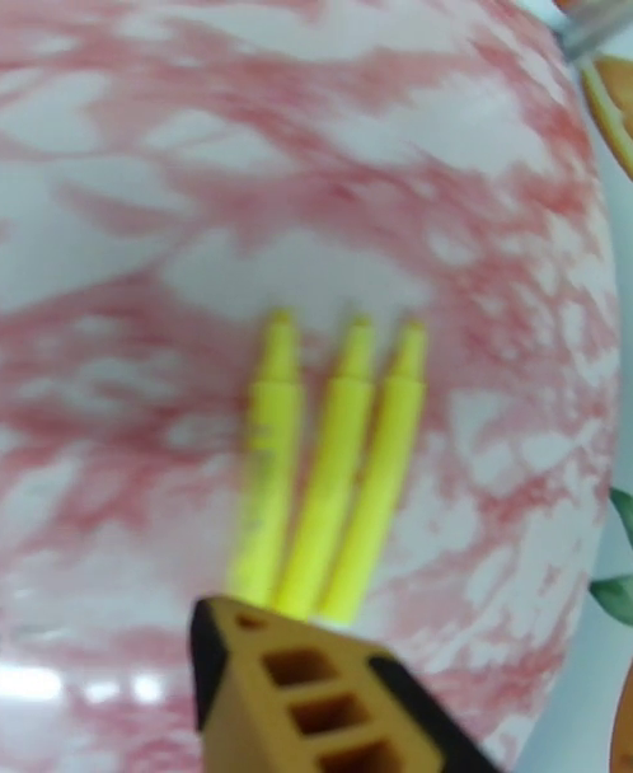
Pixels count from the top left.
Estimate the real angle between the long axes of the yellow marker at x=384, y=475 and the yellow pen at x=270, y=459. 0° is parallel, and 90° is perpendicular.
11°
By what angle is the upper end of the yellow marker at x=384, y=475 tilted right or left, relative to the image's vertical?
15° right
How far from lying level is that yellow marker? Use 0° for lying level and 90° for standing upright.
3°
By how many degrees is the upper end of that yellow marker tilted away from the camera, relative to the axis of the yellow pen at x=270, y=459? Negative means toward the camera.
7
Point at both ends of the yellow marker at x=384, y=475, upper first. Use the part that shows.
x=415, y=322 and x=335, y=621
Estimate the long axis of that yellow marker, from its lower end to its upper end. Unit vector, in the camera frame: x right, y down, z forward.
x=0.23, y=-0.95, z=0.19
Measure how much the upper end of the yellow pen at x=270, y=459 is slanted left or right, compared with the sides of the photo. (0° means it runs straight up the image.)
6° right
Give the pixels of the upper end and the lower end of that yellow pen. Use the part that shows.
x=282, y=311 and x=249, y=604
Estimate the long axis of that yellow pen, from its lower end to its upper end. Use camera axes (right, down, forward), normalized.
x=0.07, y=-0.99, z=0.09
